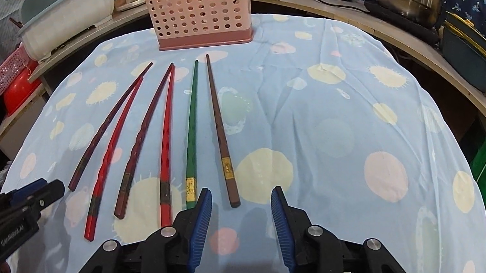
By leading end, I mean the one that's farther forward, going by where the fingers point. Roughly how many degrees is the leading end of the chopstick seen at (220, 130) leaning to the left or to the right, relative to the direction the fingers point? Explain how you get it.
Ends: upper (207, 54); lower (235, 207)
Axis, lower to upper (right, down, forward): [-0.21, -0.72, 0.66]
Fingers: [-0.01, -0.21, 0.98]
Result: 14 degrees left.
